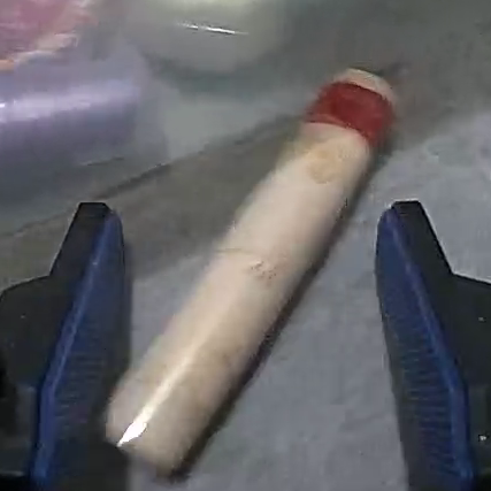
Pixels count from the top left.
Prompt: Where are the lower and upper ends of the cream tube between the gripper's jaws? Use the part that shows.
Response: (135, 461) and (379, 77)

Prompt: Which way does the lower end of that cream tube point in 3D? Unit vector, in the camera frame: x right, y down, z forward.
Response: x=-0.51, y=0.79, z=-0.34

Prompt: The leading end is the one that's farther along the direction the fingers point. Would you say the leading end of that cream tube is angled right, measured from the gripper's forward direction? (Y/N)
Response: Y

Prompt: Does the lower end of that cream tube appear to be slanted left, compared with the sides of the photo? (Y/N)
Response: Y

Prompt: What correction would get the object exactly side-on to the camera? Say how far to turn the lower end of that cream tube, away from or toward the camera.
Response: turn it 21° away from the camera

